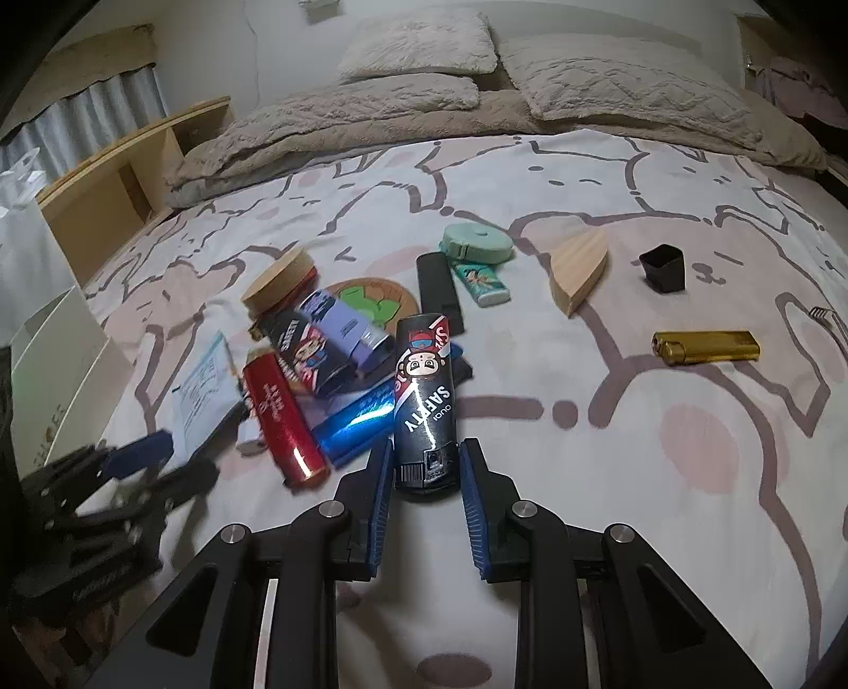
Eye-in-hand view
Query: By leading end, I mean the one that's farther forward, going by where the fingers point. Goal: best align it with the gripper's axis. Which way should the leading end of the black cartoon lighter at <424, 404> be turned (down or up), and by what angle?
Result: Turn it 44° down
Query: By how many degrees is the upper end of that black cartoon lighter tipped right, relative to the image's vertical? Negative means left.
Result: -3
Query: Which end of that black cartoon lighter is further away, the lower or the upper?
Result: The upper end
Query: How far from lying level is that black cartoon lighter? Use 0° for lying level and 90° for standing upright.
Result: 10°
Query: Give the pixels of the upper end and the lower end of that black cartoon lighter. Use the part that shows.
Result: <419, 313> and <430, 495>
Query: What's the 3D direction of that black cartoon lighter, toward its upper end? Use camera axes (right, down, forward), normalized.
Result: (-0.05, -0.82, 0.57)
